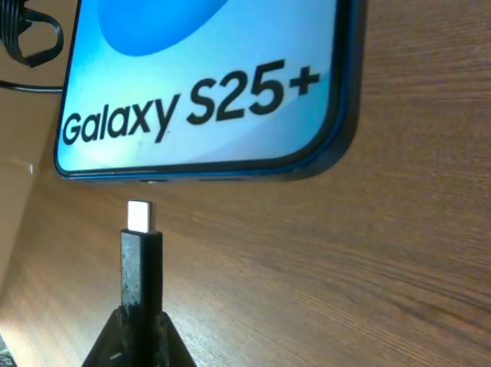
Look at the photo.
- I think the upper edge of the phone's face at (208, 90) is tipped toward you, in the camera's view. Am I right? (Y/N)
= N
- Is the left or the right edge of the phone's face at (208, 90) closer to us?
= right
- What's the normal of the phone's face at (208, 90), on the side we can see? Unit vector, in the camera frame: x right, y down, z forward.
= (-0.42, -0.20, -0.89)
